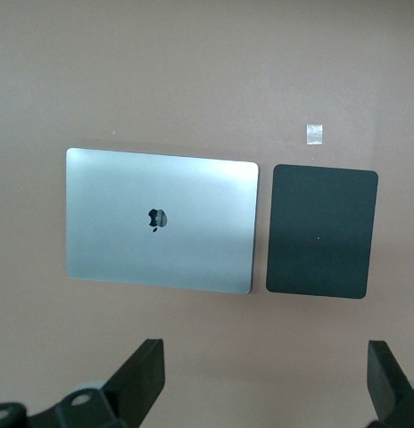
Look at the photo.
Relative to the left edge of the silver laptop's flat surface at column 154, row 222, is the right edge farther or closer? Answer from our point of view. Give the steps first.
Normal (right, down, forward): [-0.26, 0.13, -0.96]
Result: closer
